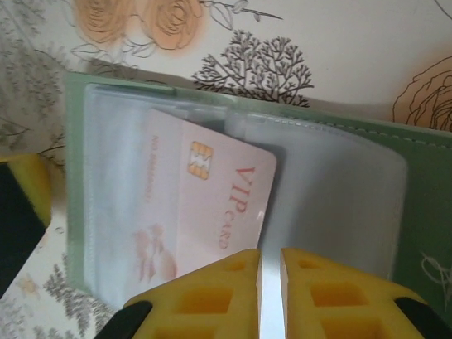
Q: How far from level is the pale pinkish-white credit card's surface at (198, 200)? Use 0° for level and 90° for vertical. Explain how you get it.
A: Normal (right, down, forward): [-0.57, 0.20, -0.80]
Up: [-0.56, 0.18, -0.81]
Result: 1°
